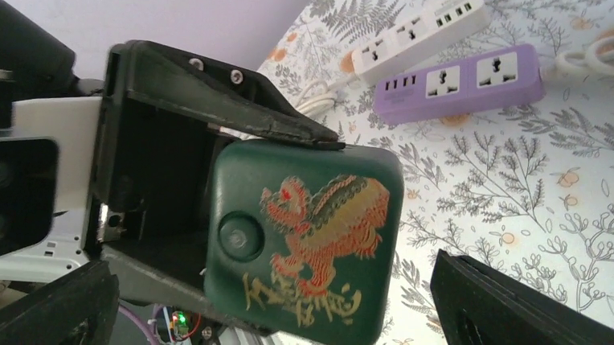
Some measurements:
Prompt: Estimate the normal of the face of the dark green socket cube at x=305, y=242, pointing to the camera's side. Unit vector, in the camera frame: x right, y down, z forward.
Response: (-0.24, 0.12, -0.96)

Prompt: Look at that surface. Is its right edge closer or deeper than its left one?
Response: Closer.

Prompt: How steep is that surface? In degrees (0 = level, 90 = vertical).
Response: 38°.

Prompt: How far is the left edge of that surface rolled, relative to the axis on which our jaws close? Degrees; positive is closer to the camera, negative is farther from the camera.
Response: -17

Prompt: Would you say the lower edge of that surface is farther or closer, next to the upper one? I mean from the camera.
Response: Farther.

